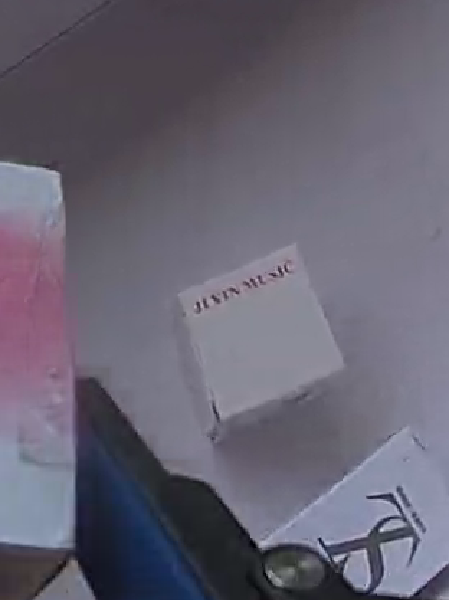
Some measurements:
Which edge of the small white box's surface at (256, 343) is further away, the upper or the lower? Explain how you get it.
Normal (right, down, forward): (0.05, -0.35, -0.94)
Result: Upper
